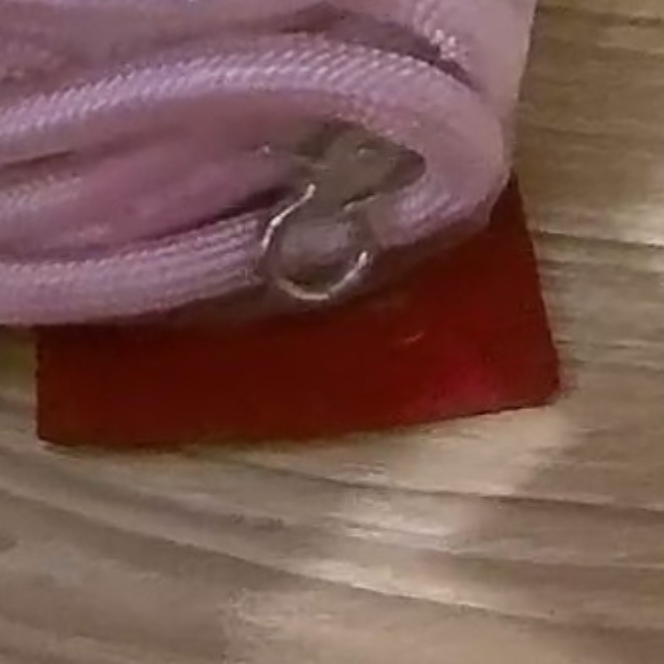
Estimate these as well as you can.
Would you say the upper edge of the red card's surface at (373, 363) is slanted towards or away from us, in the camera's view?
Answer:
Away from us.
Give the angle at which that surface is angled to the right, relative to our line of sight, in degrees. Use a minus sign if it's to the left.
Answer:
4
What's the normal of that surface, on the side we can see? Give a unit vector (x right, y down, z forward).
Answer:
(0.03, -0.28, -0.96)
